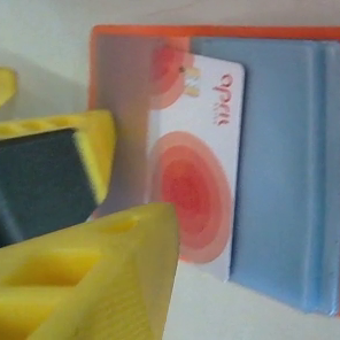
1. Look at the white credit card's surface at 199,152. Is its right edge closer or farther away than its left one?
closer
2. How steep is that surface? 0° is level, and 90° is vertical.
5°
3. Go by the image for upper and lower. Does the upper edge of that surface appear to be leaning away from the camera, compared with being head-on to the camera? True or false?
false
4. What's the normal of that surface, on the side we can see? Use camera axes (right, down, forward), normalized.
[-0.76, 0.20, -0.62]
